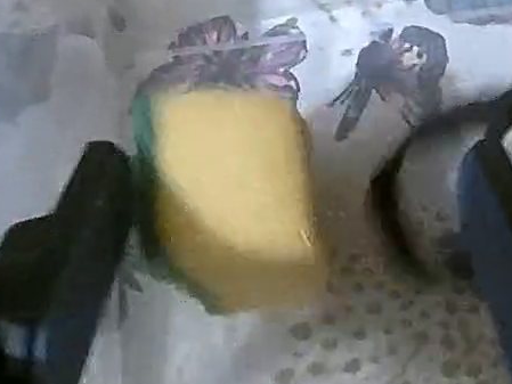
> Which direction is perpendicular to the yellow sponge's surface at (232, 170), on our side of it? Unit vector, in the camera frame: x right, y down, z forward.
[-0.02, -0.10, -0.99]
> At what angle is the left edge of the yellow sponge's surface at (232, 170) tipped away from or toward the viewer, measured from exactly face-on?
away by 3 deg
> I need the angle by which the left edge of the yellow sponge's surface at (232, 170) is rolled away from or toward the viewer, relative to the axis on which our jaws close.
toward by 1 deg
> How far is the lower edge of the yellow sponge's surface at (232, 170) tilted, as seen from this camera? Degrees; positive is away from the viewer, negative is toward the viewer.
-8
